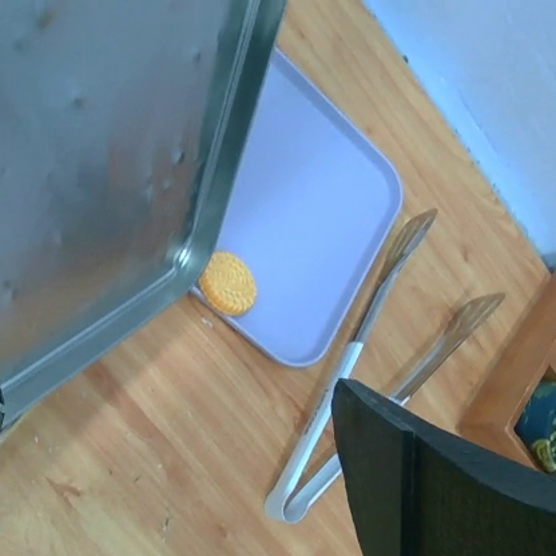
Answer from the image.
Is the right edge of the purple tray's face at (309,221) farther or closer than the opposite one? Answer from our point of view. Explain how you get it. Normal (right, down, forward): x=0.55, y=-0.25, z=-0.80
Result: Farther.
